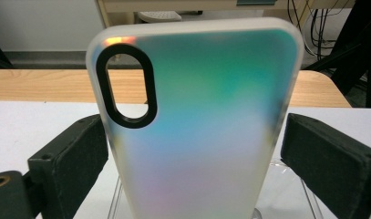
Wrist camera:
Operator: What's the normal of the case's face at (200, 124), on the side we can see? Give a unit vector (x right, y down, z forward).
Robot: (0.06, 0.53, -0.84)
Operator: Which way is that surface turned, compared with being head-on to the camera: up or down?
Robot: down
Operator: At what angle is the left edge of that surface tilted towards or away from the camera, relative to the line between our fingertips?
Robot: 1° towards the camera
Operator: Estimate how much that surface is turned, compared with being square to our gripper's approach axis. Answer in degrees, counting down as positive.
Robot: 15
